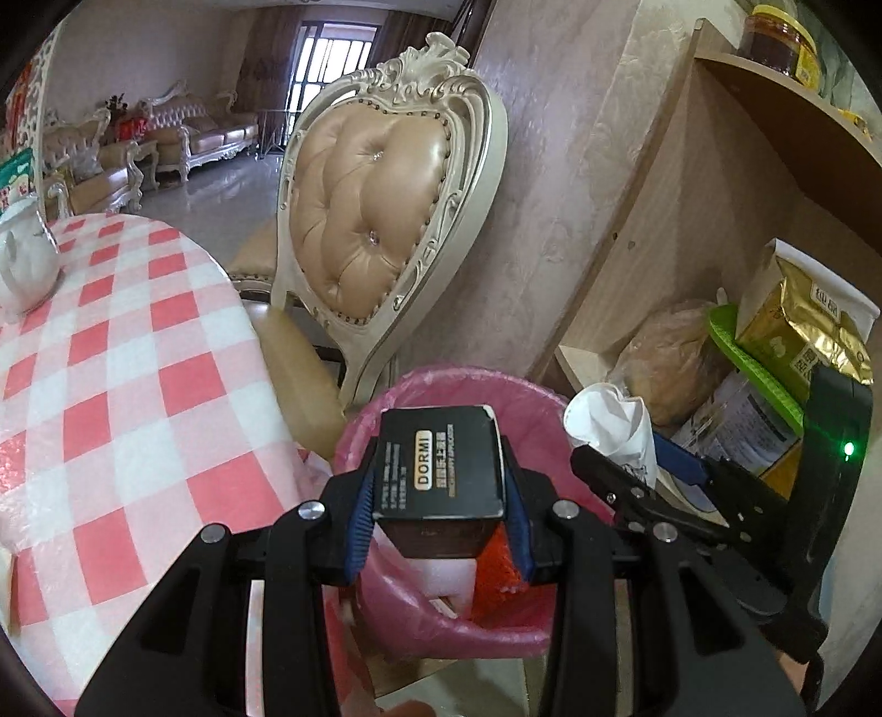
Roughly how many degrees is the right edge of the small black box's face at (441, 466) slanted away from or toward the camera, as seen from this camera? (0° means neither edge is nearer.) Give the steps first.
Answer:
Normal (right, down, forward): x=0.01, y=-0.64, z=-0.76
Result: 1° away.
